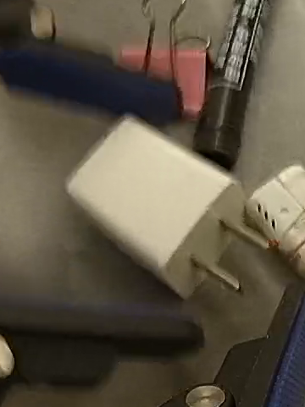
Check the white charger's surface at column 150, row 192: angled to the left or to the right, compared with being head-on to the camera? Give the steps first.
Normal (right, down, forward): x=-0.36, y=-0.48, z=-0.80
Result: left

